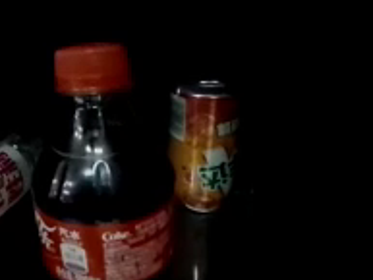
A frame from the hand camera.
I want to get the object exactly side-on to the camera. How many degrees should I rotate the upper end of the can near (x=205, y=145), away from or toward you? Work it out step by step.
Ends: upper (x=205, y=80); lower (x=203, y=211)
Axis, lower to upper (right, down, forward): [0.00, -0.93, -0.38]
Result: Turn it away from me by 24°.
